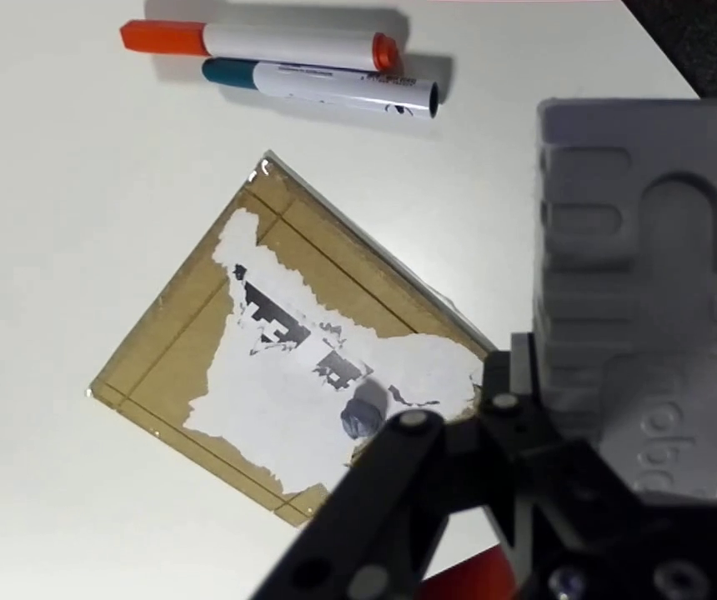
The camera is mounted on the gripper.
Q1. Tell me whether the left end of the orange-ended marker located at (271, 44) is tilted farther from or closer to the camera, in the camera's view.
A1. Farther.

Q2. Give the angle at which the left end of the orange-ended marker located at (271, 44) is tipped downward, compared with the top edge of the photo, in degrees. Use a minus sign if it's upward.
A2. -4

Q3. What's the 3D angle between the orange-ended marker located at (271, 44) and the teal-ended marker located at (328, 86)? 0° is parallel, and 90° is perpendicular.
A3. 3°.

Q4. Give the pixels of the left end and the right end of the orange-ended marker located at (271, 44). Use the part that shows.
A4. (120, 34) and (399, 53)

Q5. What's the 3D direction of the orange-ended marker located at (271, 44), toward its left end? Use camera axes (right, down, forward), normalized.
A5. (-0.92, -0.11, 0.38)

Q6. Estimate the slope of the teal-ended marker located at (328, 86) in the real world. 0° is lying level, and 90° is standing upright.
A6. 3°.

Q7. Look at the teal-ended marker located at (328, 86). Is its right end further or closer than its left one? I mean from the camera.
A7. Closer.

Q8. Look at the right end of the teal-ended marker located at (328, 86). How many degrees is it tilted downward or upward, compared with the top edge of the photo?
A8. 8° down.

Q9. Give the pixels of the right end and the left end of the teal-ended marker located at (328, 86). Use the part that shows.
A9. (438, 101) and (202, 69)

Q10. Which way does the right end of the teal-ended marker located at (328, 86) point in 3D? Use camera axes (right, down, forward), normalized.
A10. (0.91, 0.17, -0.38)

